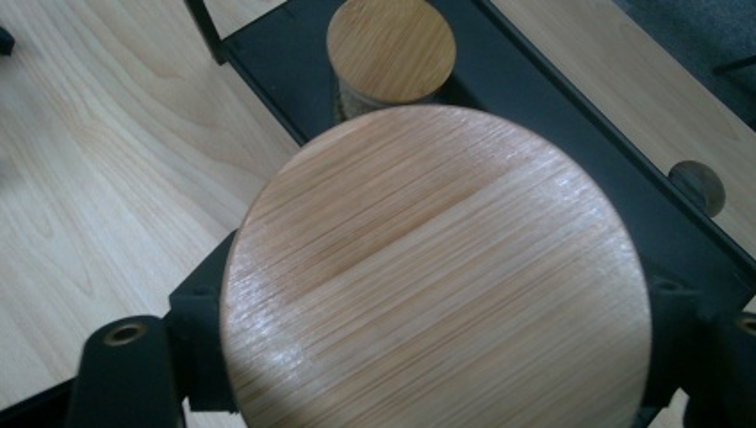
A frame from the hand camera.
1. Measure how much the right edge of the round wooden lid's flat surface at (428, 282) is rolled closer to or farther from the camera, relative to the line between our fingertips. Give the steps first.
Normal (right, down, forward): [0.03, -0.14, -0.99]
Line between the fingertips: [1.00, 0.01, 0.01]
Result: farther by 1 degree
